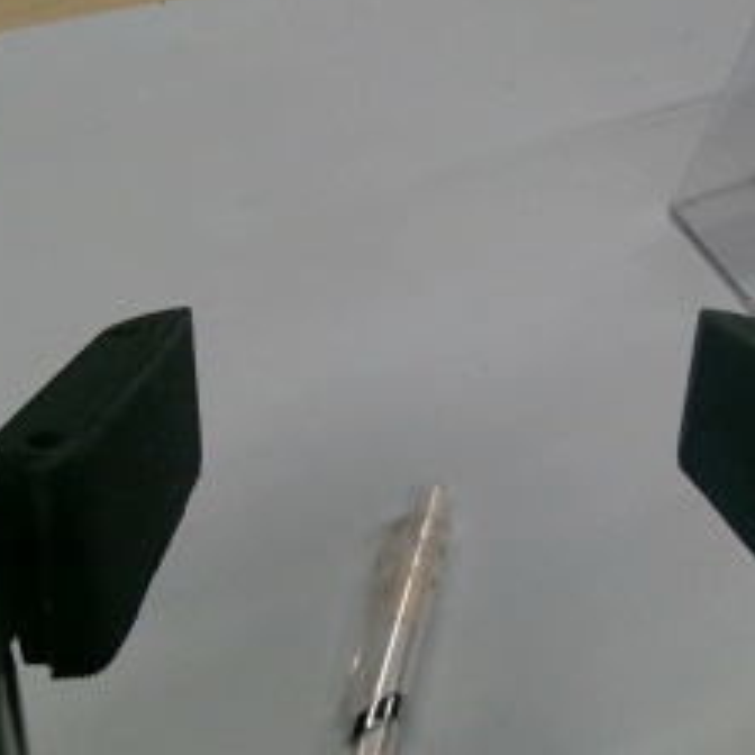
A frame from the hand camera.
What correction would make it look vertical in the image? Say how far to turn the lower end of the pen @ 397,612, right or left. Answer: turn it 16 degrees right
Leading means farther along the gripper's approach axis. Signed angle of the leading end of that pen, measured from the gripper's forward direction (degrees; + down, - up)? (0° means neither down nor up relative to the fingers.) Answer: -36
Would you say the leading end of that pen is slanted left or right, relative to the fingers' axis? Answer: right
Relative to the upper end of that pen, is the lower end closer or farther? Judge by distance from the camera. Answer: closer
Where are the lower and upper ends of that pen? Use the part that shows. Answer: 357,754 and 432,484
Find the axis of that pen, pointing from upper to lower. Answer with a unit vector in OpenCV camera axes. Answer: [-0.29, 0.81, -0.52]
